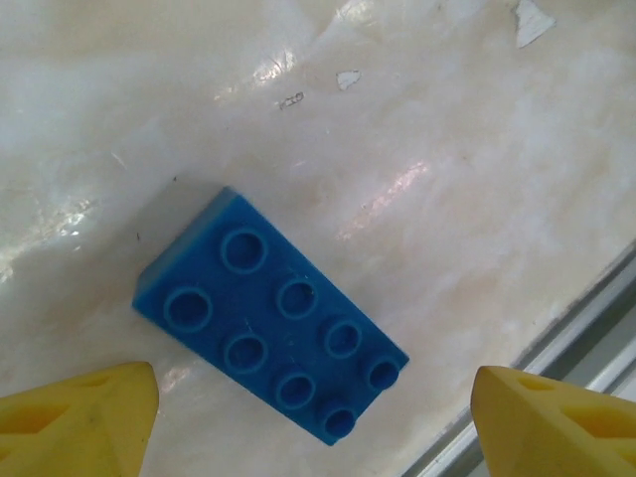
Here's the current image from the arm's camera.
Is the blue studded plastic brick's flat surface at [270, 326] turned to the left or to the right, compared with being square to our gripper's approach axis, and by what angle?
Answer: To the right by 23°
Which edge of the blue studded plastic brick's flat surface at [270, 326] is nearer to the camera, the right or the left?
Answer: The left edge
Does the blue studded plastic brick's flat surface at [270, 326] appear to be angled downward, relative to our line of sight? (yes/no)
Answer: Yes
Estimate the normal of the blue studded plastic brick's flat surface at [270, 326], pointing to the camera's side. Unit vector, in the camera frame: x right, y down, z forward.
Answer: [0.39, 0.22, -0.90]
